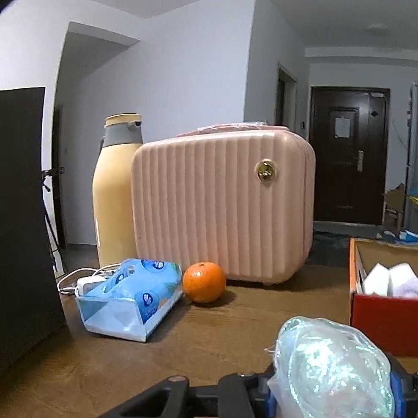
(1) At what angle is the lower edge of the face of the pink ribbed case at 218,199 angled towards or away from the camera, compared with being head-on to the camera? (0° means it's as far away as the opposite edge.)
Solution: 7° away from the camera
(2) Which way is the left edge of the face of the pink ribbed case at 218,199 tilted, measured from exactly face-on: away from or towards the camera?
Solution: away from the camera
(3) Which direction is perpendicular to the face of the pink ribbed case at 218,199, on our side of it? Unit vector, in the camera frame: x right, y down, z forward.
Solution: (-0.47, 0.14, -0.87)
